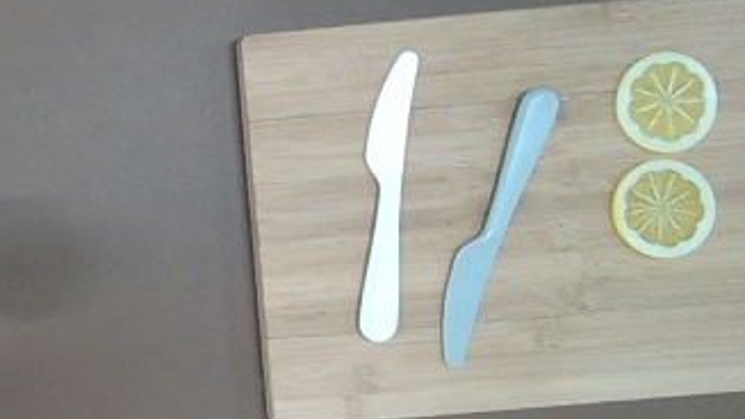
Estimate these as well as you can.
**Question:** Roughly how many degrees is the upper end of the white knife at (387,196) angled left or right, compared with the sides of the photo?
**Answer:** 3° right

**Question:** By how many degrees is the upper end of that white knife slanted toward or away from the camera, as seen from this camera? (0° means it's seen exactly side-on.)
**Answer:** 0°

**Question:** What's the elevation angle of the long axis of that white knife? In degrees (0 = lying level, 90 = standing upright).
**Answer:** 1°

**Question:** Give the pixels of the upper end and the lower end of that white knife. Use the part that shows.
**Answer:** (394,51) and (379,341)

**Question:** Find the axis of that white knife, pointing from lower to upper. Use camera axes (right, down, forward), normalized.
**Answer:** [0.05, -1.00, -0.02]

